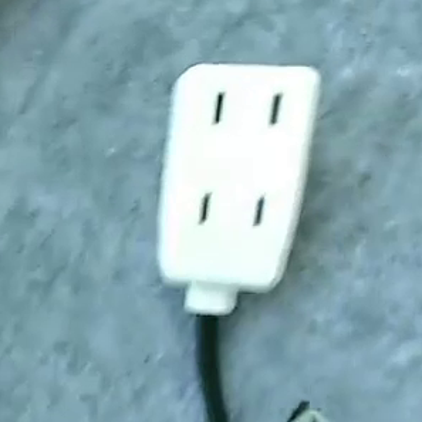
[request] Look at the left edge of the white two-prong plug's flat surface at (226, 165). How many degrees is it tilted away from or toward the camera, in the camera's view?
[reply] Toward the camera by 4°.
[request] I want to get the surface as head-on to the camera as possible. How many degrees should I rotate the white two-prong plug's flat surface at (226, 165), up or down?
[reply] Turn it down by 4°.
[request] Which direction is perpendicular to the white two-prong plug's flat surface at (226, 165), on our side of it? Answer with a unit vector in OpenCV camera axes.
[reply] x=0.05, y=-0.01, z=-1.00
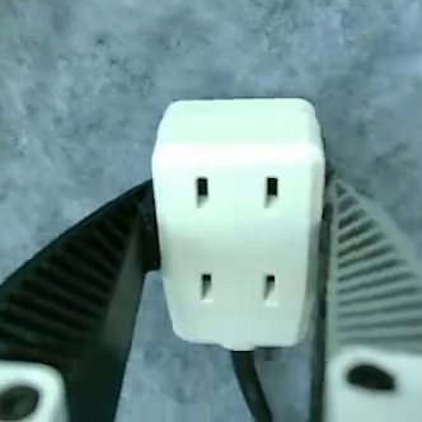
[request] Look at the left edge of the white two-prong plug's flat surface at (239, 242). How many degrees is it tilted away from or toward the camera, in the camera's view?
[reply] Away from the camera by 4°.
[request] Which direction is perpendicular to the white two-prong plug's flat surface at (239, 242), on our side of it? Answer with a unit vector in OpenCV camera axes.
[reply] x=-0.10, y=0.56, z=-0.82
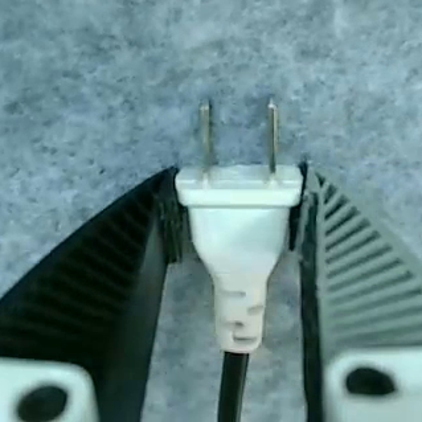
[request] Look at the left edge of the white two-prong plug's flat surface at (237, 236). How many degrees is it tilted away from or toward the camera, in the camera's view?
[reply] 0°.
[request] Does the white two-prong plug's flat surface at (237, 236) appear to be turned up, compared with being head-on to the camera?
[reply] No.
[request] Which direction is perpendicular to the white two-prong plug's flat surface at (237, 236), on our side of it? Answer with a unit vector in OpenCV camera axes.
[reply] x=-0.04, y=0.56, z=-0.83
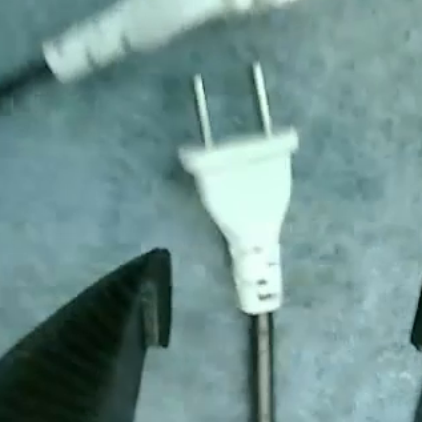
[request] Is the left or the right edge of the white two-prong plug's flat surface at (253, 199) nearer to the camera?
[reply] The left edge.
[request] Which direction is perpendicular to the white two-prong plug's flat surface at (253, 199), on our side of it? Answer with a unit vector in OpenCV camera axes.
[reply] x=0.20, y=0.24, z=-0.95
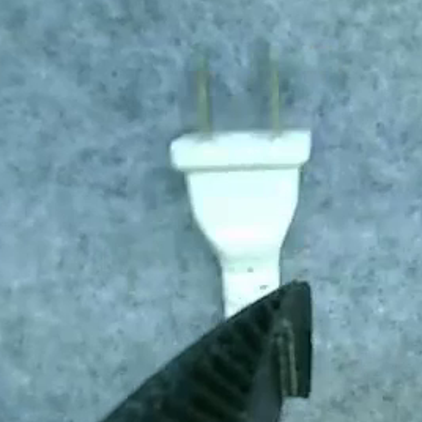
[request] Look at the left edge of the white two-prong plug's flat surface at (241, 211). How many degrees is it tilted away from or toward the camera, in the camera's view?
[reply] Away from the camera by 3°.
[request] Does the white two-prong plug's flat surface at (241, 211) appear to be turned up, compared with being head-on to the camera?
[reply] No.
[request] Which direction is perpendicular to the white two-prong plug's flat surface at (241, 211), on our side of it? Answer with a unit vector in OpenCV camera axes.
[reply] x=-0.09, y=0.35, z=-0.93
